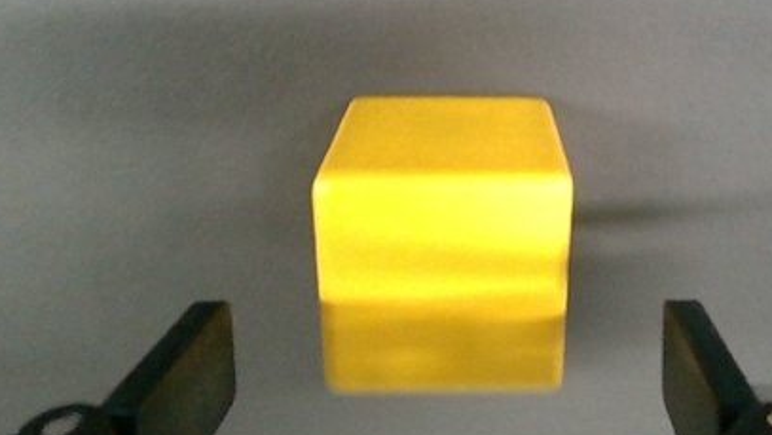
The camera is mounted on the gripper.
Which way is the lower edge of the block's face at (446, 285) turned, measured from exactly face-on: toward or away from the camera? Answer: away from the camera
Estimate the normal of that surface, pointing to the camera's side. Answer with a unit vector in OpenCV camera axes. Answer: [-0.08, 0.43, -0.90]
